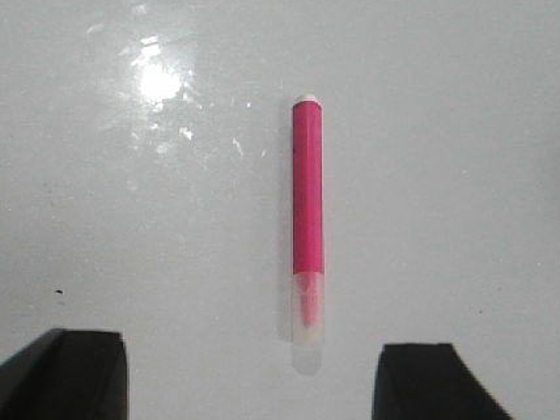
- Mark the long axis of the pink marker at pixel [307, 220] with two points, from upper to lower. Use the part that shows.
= [306, 94] and [308, 344]
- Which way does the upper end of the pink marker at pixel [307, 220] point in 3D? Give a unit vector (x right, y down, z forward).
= [0.00, -0.97, 0.24]
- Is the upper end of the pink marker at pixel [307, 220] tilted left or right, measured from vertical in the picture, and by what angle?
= 0 degrees
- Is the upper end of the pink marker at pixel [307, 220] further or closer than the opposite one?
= further
